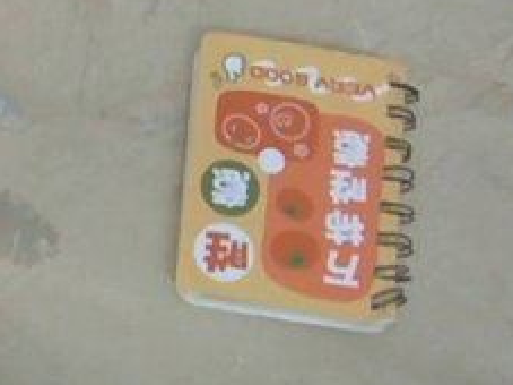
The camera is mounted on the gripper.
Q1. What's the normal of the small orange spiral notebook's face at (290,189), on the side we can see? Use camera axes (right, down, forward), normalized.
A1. (0.47, -0.15, -0.87)

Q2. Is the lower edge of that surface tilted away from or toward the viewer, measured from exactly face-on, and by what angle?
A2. 10° toward

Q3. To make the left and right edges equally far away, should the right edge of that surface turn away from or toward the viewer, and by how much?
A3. Turn it 30° toward the viewer

